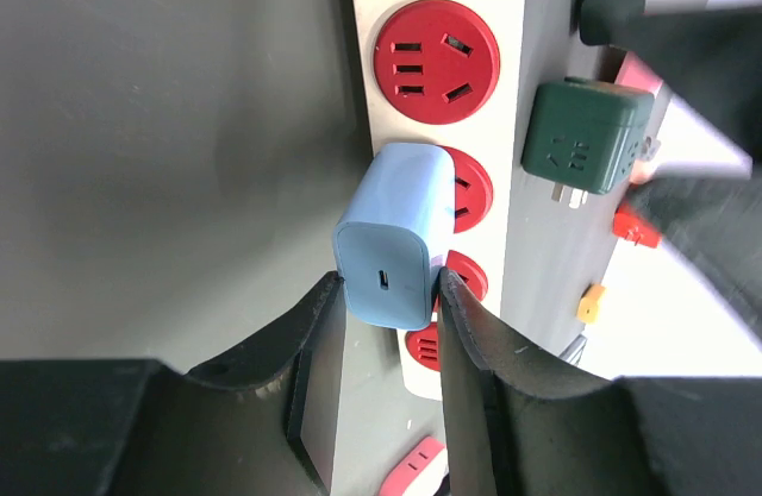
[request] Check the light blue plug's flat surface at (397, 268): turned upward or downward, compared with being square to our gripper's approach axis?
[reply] Upward
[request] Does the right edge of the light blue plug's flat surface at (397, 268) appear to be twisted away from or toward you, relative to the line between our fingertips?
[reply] Toward me
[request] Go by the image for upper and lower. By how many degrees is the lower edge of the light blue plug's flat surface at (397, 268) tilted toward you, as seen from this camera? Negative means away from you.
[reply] -44
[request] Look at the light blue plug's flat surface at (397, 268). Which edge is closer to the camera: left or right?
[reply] The right edge
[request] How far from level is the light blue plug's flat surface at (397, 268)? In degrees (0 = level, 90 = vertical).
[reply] 62°
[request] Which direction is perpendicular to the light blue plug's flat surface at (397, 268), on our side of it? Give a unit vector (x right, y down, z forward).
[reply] x=-0.23, y=0.65, z=-0.73
